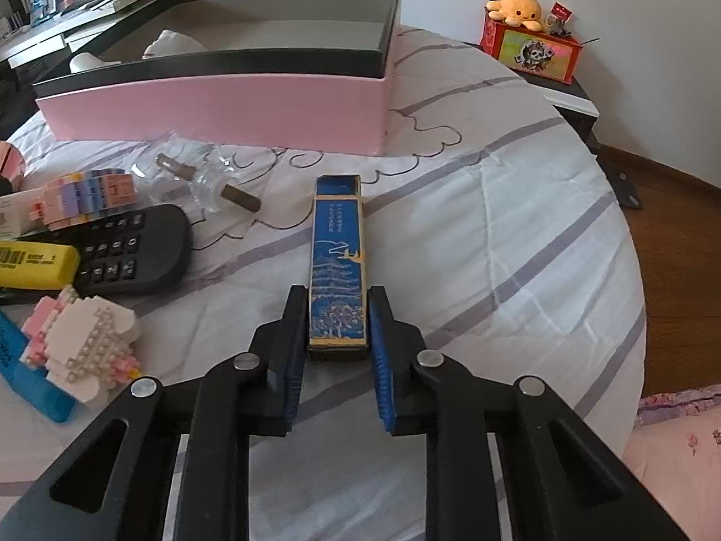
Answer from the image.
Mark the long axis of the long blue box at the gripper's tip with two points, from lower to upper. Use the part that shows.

(338, 357) and (339, 174)

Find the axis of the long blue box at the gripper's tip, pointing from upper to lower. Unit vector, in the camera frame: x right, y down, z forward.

x=0.04, y=0.81, z=-0.58

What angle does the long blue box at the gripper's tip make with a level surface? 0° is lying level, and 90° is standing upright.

4°

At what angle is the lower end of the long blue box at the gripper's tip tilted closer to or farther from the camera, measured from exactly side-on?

40° closer to the camera

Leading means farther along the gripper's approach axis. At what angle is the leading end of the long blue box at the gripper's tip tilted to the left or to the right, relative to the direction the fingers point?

1° to the right

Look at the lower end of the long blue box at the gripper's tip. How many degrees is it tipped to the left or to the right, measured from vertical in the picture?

0°

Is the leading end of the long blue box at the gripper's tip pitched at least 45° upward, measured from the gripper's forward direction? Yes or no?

no

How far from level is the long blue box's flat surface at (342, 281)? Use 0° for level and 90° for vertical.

4°

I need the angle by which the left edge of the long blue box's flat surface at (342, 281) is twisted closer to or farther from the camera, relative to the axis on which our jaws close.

1° farther from the camera

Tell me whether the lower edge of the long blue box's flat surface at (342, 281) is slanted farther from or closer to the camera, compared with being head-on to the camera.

closer to the camera

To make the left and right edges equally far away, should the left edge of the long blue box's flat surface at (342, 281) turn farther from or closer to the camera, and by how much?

turn it 1° farther from the camera

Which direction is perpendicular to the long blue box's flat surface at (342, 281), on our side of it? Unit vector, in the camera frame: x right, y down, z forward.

x=0.05, y=-0.58, z=-0.81

